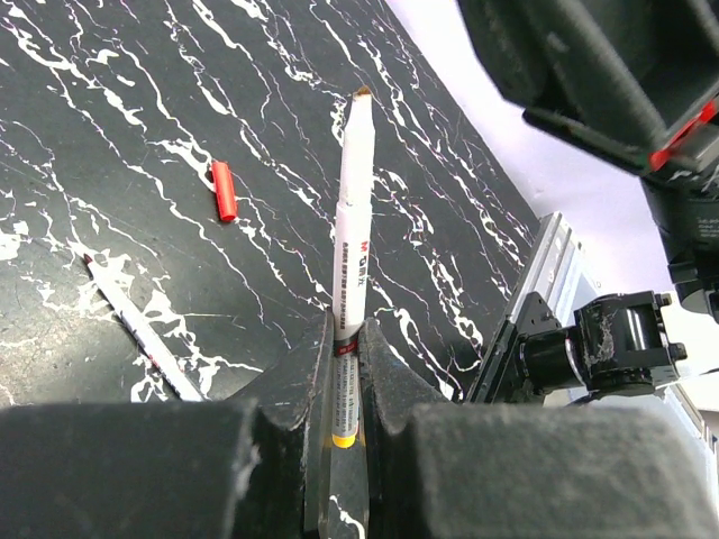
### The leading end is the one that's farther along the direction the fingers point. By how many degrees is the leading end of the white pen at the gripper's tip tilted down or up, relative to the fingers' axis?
69° up.

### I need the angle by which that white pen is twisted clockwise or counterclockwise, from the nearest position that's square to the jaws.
3° clockwise.

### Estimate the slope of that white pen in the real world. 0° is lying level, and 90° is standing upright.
41°.

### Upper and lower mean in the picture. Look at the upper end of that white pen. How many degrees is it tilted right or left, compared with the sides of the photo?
3° right.

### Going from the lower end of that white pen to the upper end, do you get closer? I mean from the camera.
Yes.

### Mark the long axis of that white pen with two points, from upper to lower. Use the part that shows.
(x=361, y=86) and (x=341, y=447)

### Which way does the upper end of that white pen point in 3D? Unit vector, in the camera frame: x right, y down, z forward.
x=0.06, y=-0.88, z=-0.47

